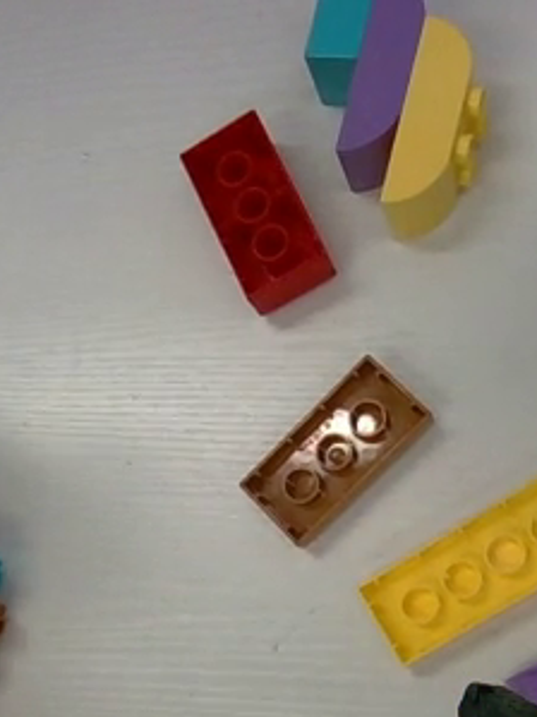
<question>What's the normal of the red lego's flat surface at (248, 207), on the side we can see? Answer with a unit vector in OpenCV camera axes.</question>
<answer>[-0.17, -0.28, -0.94]</answer>
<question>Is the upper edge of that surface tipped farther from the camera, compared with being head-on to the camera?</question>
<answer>Yep</answer>
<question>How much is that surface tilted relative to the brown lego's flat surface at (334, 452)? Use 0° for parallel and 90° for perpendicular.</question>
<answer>6°</answer>
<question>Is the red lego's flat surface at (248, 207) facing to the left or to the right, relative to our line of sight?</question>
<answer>Left</answer>
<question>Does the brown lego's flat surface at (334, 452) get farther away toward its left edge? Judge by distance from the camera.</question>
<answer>Yep</answer>
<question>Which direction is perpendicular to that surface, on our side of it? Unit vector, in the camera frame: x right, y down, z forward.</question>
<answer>[-0.28, -0.27, -0.92]</answer>
